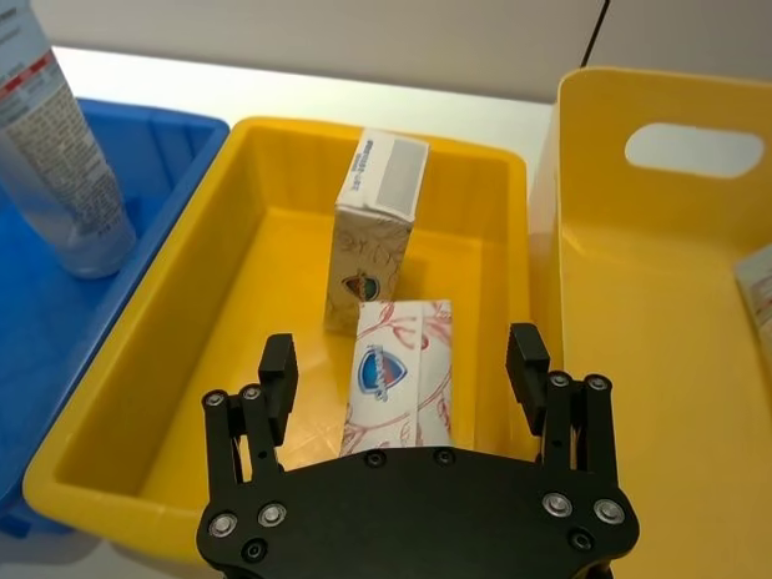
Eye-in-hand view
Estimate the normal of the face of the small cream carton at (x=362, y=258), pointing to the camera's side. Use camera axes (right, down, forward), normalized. [-0.24, 0.84, -0.49]
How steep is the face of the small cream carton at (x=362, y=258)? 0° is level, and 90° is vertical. 82 degrees
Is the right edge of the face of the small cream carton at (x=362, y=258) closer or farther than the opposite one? closer
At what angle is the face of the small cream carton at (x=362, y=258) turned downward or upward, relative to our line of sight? down by 56 degrees
